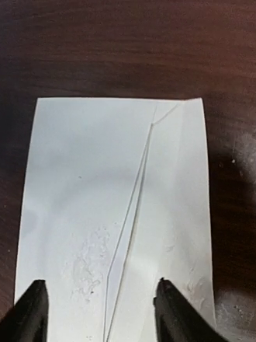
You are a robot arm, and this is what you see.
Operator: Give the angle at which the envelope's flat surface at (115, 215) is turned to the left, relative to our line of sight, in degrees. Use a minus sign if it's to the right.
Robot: 27
